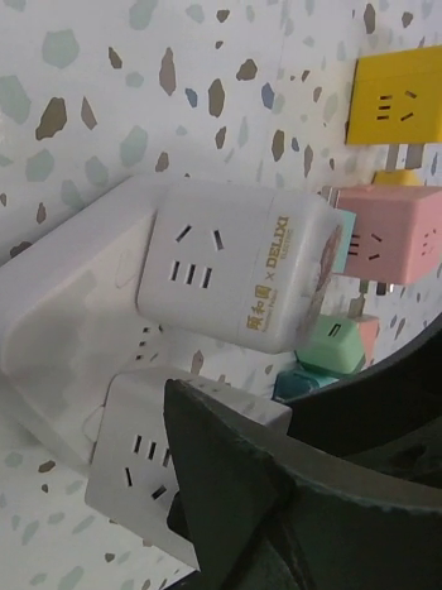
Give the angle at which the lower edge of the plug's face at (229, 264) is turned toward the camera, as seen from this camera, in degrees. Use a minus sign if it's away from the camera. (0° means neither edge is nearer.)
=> 5
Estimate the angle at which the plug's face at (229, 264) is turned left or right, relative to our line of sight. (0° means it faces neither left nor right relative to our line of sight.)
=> left by 16°
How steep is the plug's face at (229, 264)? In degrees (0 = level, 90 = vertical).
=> 74°
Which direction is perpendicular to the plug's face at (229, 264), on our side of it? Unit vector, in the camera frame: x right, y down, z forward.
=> [-0.29, -0.04, -0.96]
